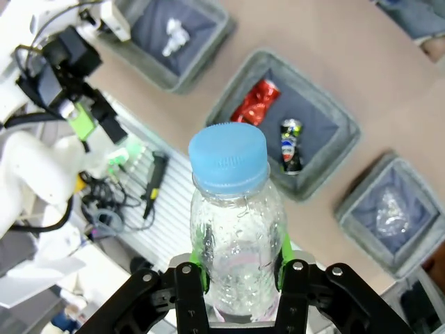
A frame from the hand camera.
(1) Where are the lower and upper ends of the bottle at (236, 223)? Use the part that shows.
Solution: (243, 322) and (227, 123)
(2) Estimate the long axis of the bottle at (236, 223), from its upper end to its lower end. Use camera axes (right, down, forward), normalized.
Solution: x=0.09, y=0.92, z=0.39
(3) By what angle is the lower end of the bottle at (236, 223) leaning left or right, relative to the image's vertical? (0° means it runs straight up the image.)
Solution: Right by 5 deg.
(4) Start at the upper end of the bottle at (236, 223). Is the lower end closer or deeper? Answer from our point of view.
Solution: Deeper.
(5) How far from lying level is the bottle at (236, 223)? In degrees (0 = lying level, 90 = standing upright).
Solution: 8 deg.
